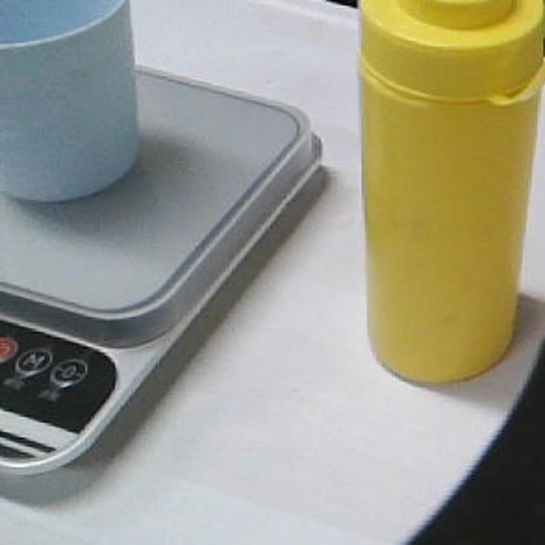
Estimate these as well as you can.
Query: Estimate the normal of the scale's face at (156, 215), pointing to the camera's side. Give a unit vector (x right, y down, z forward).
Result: [-0.10, -0.67, -0.73]
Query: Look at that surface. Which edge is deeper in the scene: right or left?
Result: The left edge
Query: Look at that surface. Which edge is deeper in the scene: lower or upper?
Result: The upper edge
